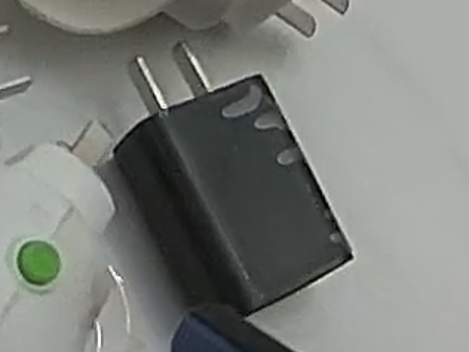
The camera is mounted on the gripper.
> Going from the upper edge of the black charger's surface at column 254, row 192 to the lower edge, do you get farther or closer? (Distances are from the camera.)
Closer
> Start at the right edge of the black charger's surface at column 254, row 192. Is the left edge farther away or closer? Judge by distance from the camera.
Closer
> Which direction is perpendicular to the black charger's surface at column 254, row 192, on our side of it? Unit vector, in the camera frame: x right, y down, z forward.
x=0.46, y=-0.36, z=-0.81
